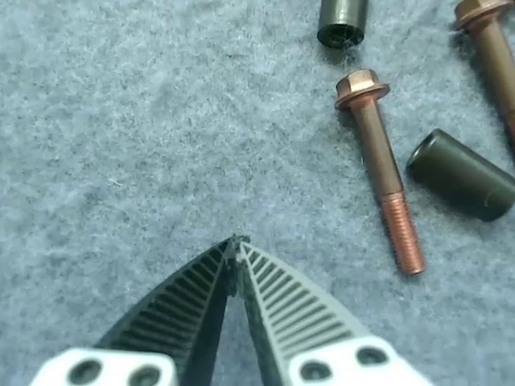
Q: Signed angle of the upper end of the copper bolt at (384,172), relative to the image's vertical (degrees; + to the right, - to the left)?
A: -16
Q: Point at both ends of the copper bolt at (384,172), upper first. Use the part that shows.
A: (355,72) and (413,274)
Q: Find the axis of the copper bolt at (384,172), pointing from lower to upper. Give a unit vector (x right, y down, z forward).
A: [-0.27, -0.96, 0.01]
